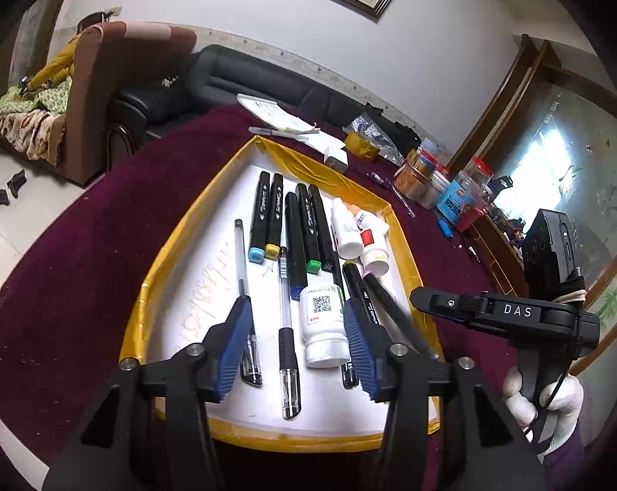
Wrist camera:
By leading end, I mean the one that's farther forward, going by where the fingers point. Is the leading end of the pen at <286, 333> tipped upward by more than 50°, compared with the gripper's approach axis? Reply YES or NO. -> NO
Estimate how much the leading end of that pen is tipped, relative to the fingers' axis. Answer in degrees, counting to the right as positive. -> -4
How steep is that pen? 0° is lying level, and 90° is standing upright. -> 4°
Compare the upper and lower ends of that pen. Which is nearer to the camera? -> the lower end
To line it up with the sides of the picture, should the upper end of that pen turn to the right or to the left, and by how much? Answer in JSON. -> {"turn": "right", "degrees": 4}
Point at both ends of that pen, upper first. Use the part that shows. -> <282, 246> and <292, 418>
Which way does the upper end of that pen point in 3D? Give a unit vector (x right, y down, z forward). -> (-0.11, -0.67, 0.74)
